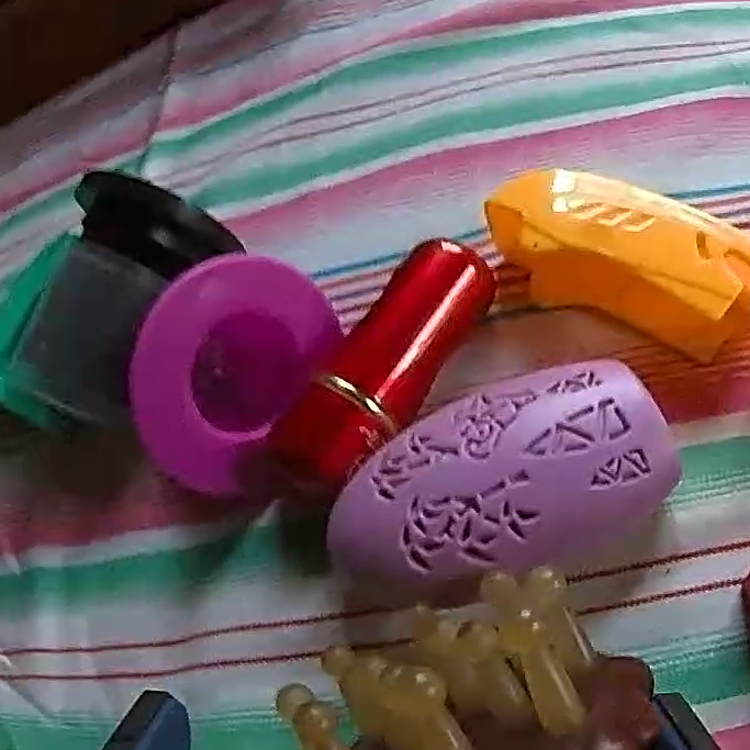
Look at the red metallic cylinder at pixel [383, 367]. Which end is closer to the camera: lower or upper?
lower
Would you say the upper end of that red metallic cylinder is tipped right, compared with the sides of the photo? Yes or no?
yes
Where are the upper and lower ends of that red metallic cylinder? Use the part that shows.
[475, 252] and [293, 485]
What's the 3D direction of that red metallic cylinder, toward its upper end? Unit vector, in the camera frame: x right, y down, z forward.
(0.58, -0.75, 0.33)
